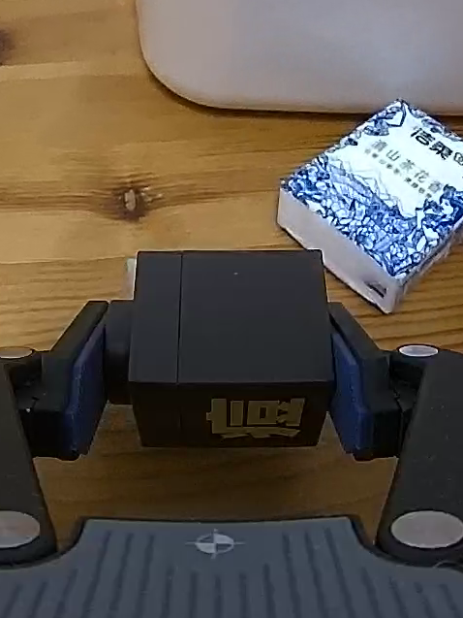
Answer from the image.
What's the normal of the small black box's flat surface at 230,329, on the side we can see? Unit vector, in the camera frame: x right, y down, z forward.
[0.00, -0.53, -0.85]
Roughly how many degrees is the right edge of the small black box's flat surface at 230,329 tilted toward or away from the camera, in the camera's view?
0°
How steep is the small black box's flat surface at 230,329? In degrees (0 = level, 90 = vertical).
6°
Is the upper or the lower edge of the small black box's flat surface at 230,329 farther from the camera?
The upper edge
